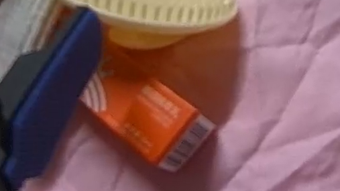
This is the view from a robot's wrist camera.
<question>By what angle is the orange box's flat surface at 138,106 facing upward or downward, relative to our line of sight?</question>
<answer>19 deg upward</answer>
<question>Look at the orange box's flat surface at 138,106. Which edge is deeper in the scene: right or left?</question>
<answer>the left edge</answer>
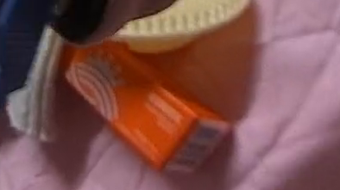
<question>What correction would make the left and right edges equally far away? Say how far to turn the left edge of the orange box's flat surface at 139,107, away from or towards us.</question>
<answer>turn it 37 deg towards us</answer>
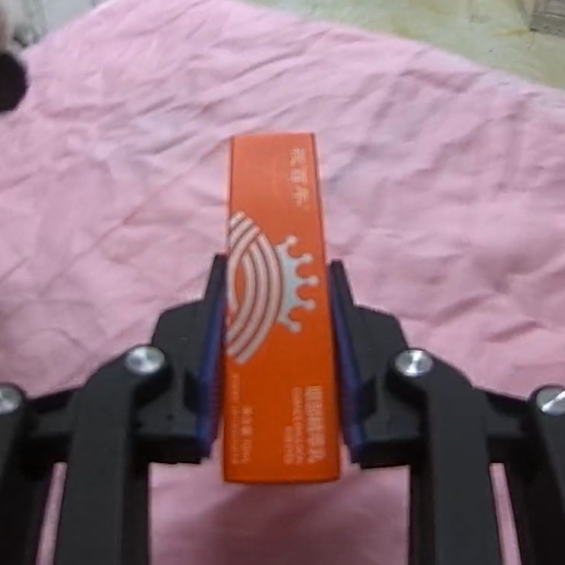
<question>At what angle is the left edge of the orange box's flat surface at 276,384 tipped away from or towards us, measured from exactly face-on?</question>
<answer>0 deg</answer>
